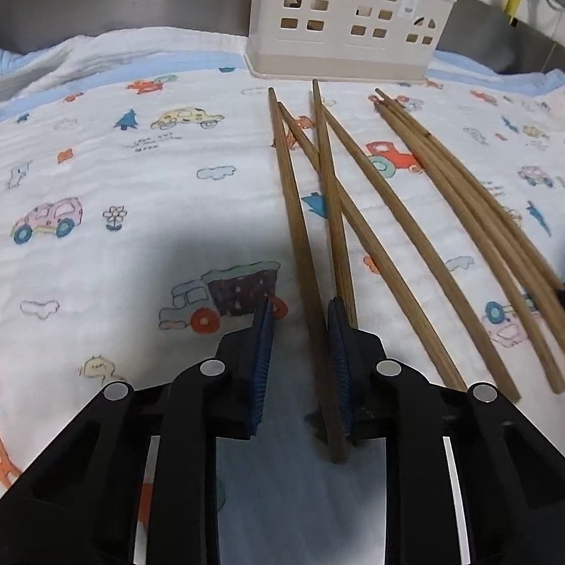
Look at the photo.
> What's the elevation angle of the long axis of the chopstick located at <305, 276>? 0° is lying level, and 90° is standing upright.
1 degree
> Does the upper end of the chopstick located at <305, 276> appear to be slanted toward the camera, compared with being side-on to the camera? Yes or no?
no
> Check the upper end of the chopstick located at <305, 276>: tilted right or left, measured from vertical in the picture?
left
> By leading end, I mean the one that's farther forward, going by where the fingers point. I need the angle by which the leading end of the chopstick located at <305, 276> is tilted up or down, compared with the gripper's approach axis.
up by 38 degrees
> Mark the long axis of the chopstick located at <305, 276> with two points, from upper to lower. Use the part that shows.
<271, 87> and <341, 462>
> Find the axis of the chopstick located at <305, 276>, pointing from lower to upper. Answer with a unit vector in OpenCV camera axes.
(-0.12, -0.89, 0.45)
